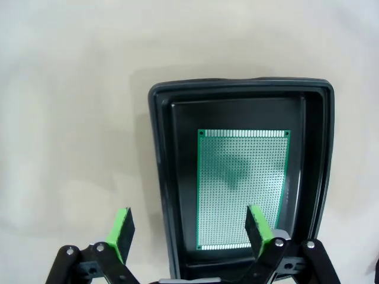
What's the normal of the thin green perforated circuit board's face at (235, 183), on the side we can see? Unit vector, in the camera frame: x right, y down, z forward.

[0.07, 0.19, -0.98]

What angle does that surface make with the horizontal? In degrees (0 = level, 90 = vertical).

1 degree

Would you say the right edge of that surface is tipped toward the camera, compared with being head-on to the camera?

nope

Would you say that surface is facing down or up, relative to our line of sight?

down

